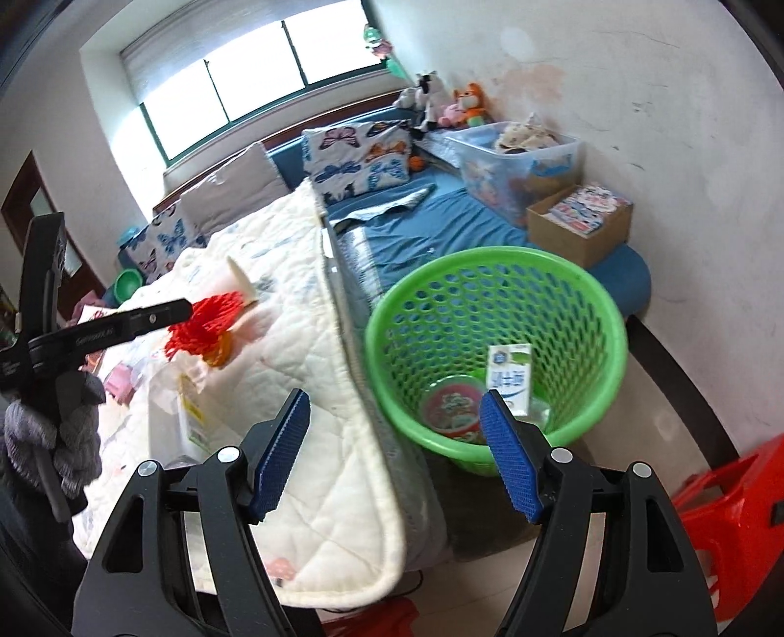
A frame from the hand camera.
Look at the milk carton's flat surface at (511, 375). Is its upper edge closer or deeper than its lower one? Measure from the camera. deeper
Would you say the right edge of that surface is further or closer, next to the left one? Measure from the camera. closer
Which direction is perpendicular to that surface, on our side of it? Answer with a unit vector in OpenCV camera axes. x=-0.47, y=-0.47, z=-0.74
